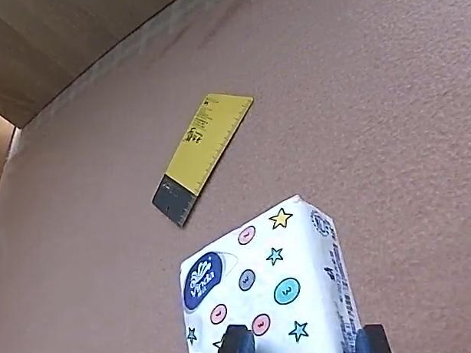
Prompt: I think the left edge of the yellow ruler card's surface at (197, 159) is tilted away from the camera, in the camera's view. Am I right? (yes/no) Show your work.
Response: Normal (right, down, forward): x=-0.67, y=-0.36, z=-0.65
Result: yes

